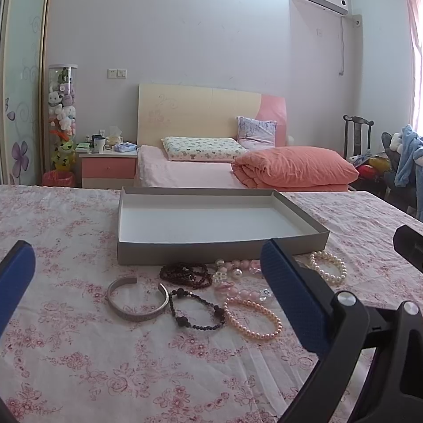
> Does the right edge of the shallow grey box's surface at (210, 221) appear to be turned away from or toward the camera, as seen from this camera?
away
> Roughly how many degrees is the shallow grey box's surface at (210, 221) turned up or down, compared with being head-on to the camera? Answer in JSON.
{"direction": "up", "degrees": 63}
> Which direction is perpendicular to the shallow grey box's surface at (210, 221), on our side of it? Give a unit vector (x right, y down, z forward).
x=0.13, y=-0.90, z=-0.42
